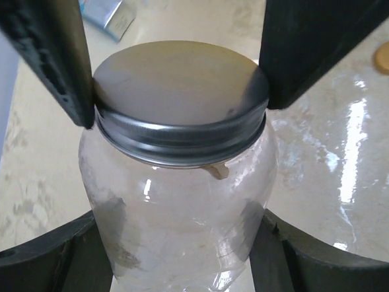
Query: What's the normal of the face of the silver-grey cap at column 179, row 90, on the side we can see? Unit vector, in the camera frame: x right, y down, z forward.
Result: (0.04, -0.74, -0.68)
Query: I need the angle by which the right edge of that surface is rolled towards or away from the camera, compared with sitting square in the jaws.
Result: 2 degrees away from the camera
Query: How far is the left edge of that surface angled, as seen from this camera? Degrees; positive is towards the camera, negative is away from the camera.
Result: 1
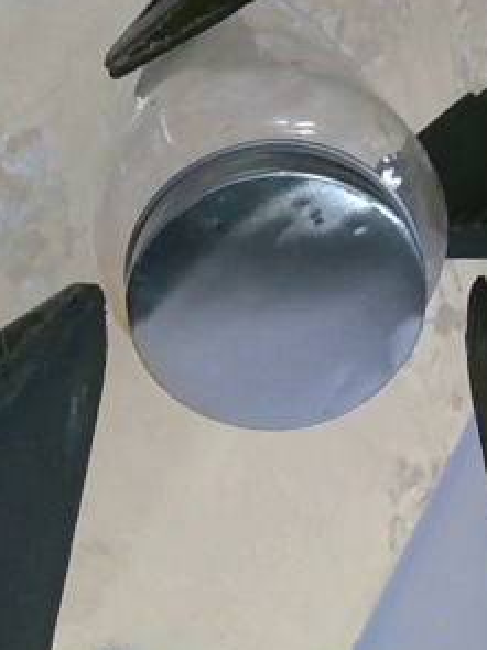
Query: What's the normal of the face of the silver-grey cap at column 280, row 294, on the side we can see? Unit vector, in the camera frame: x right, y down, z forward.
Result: (0.04, 0.54, -0.84)
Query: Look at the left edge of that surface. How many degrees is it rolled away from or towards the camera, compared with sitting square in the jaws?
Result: 5 degrees towards the camera
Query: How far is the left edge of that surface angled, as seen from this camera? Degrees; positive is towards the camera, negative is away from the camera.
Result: 5
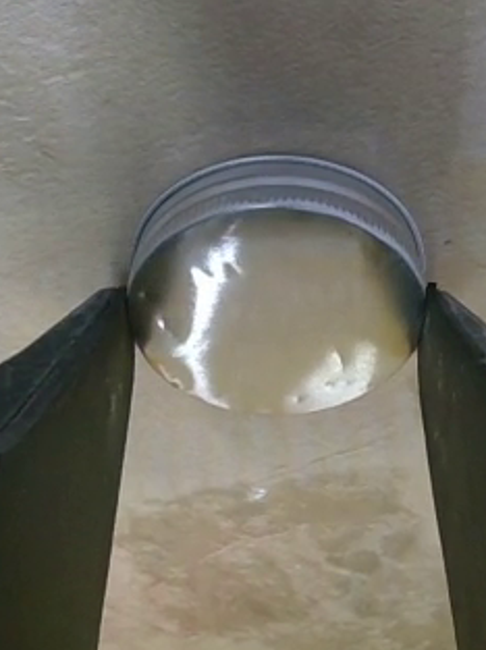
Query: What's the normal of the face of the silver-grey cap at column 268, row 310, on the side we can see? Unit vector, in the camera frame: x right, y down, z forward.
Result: (-0.03, 0.68, -0.73)
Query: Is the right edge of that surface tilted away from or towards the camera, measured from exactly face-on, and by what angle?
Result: 1 degree towards the camera
